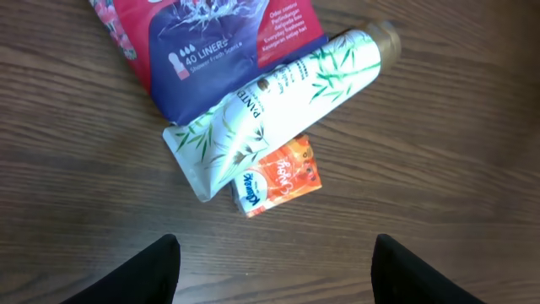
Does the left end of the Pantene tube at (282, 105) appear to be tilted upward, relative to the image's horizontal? no
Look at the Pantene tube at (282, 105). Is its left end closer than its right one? yes
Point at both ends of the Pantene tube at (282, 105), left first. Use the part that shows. (180, 171) and (396, 33)
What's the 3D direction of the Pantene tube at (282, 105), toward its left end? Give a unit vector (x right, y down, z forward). (-0.81, 0.55, -0.21)
